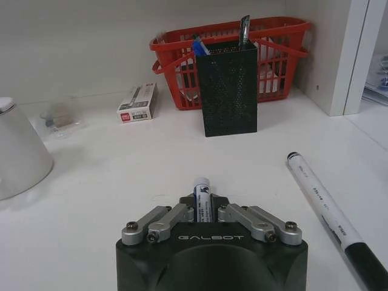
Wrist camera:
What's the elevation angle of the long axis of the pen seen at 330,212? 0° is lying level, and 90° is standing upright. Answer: 0°
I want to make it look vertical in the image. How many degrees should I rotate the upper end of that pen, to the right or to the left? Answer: Turn it 35° to the right
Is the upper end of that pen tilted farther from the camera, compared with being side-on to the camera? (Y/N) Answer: Y
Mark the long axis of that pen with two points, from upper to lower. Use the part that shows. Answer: 289,153 and 385,290
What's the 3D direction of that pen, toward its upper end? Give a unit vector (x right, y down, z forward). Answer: [-0.03, -0.51, 0.86]
